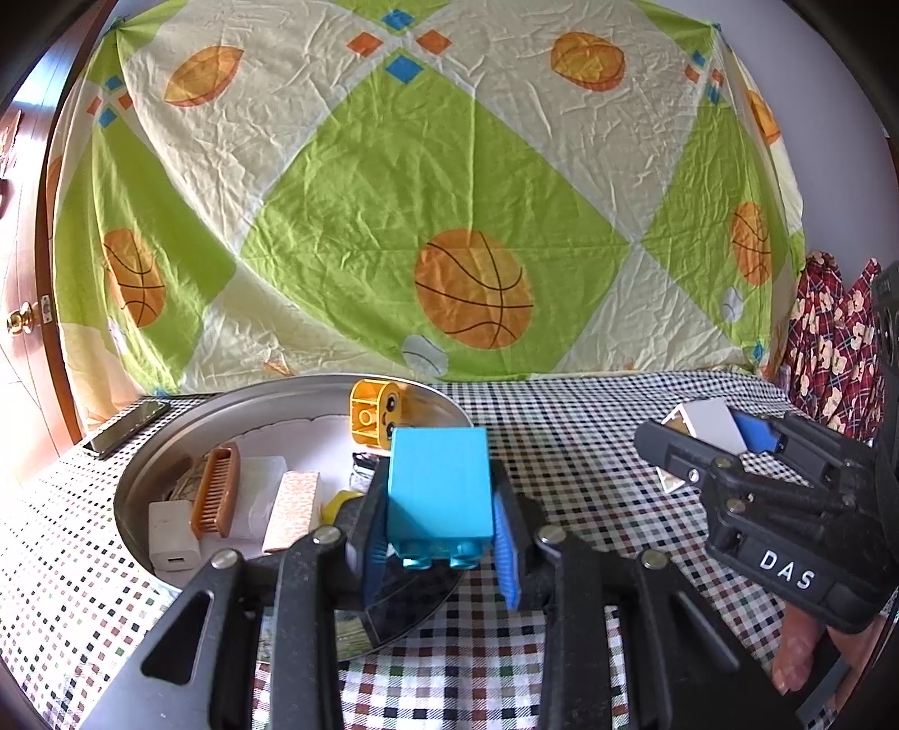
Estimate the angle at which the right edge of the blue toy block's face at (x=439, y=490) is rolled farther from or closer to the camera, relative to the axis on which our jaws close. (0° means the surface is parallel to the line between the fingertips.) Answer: 1° farther
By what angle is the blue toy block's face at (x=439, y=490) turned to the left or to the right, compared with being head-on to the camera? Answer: 2° right
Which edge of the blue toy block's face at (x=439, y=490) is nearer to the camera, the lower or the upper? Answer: lower
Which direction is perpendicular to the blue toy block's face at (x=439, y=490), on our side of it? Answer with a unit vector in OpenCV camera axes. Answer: [0.05, -0.66, -0.75]
